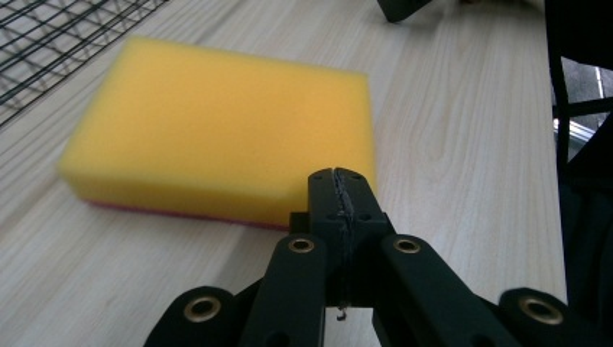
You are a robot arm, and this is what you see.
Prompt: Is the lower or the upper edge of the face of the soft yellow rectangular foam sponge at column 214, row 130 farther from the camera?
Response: Upper.

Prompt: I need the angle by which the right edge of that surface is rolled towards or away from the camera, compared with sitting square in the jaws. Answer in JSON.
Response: {"direction": "away", "degrees": 12}

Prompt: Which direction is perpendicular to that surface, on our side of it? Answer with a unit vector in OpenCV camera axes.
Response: (0.20, -0.49, -0.85)

